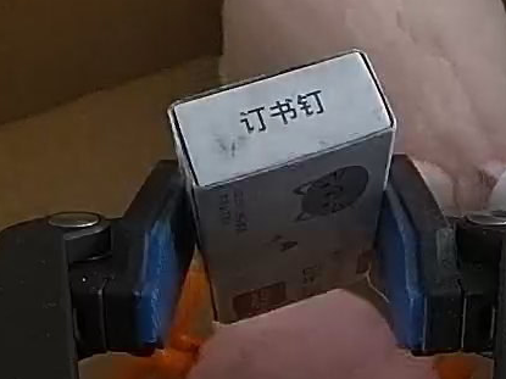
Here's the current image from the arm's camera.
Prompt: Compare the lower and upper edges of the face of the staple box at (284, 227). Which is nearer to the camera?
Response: upper

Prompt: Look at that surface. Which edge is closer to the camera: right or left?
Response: left

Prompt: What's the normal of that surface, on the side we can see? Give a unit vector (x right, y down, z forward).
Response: [0.29, 0.76, -0.58]

